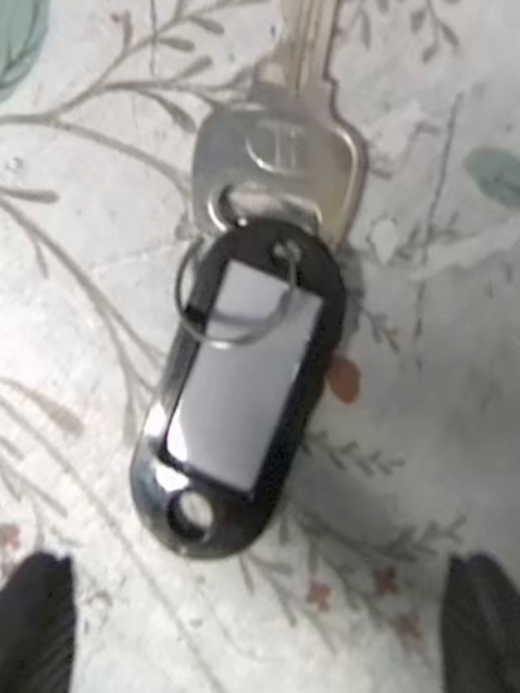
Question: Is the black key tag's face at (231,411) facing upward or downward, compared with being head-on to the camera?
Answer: downward

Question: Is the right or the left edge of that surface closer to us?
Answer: the right edge

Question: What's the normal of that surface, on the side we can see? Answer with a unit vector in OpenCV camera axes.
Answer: [-0.18, 0.25, -0.95]

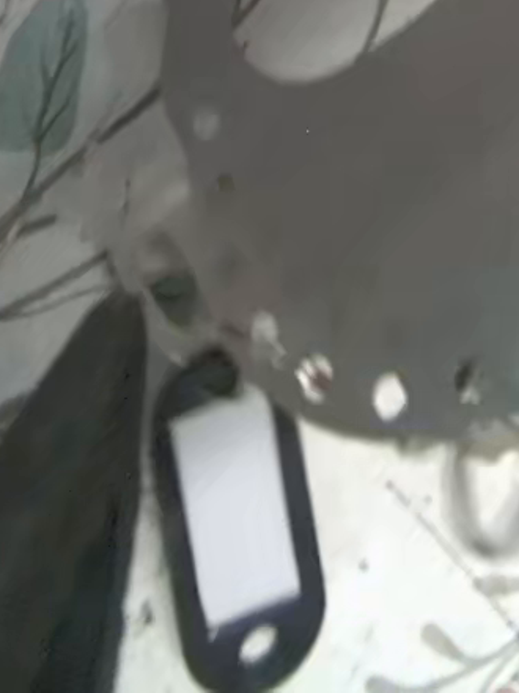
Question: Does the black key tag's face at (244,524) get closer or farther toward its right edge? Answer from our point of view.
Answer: farther

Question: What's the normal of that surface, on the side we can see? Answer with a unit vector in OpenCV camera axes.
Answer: [0.16, 0.29, -0.94]

